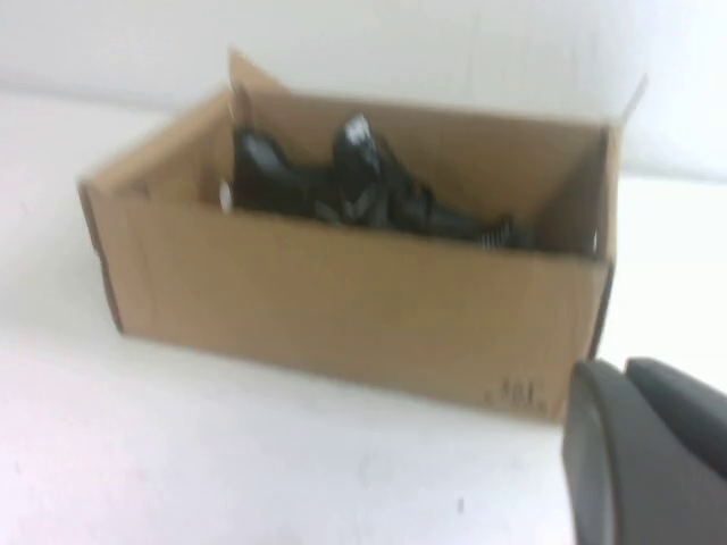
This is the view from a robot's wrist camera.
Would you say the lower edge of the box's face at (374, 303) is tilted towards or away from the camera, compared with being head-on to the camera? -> away from the camera
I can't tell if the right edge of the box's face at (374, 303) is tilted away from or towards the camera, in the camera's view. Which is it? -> towards the camera
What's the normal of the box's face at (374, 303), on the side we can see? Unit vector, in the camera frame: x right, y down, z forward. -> (-0.30, 0.54, -0.78)
